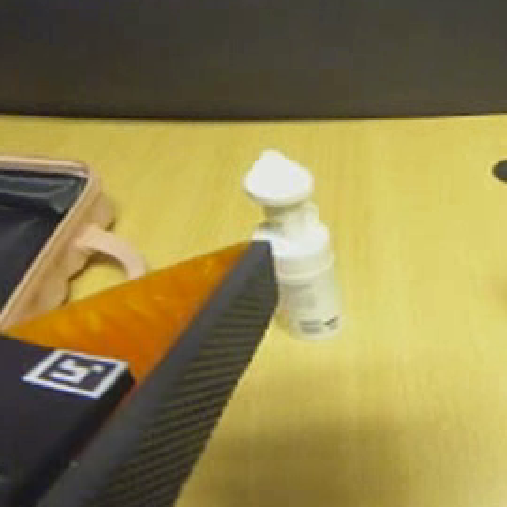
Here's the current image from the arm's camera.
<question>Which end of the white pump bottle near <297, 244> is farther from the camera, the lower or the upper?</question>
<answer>The lower end.</answer>
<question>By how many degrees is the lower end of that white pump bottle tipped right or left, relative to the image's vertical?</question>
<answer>Right by 15 deg.</answer>
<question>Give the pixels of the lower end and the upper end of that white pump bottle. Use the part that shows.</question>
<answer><324, 337> and <274, 149></answer>
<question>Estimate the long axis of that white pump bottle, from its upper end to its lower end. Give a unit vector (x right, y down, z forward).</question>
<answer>x=0.20, y=0.70, z=0.69</answer>
